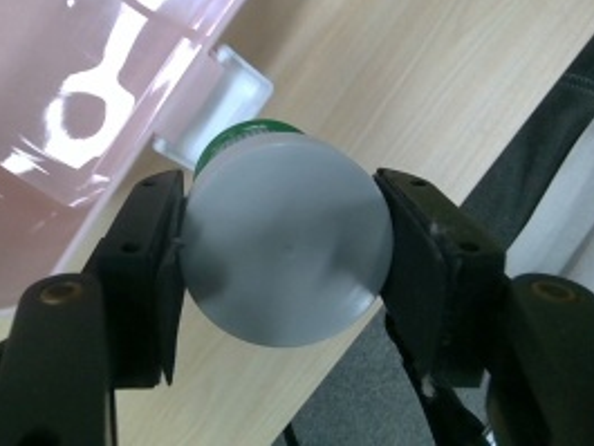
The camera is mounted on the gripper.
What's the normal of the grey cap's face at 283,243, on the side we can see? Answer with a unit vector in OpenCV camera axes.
(0.15, 0.23, -0.96)
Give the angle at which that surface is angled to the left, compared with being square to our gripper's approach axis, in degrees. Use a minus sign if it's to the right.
-2
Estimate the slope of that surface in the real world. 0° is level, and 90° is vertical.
6°
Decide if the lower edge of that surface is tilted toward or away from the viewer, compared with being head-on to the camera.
away
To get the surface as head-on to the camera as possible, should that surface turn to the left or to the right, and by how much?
turn it 8° left
